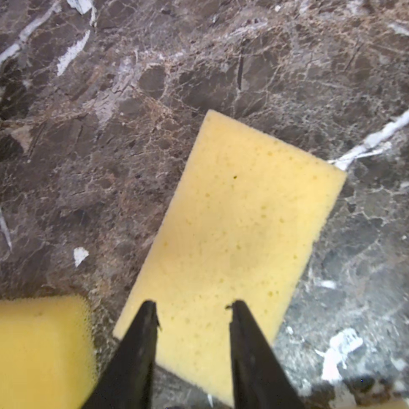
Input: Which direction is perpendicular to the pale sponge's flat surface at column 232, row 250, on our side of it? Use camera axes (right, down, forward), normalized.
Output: (-0.09, 0.11, -0.99)
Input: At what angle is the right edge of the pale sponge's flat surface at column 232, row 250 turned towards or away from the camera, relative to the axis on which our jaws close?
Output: 8 degrees towards
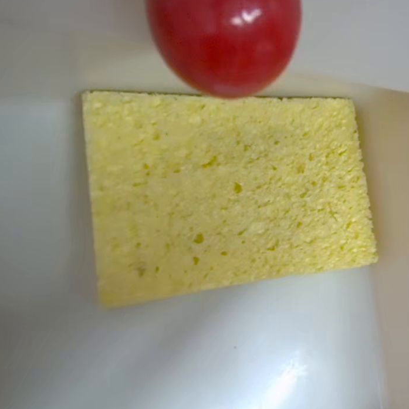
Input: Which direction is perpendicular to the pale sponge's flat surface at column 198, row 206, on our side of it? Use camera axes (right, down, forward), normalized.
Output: (0.16, -0.17, -0.97)
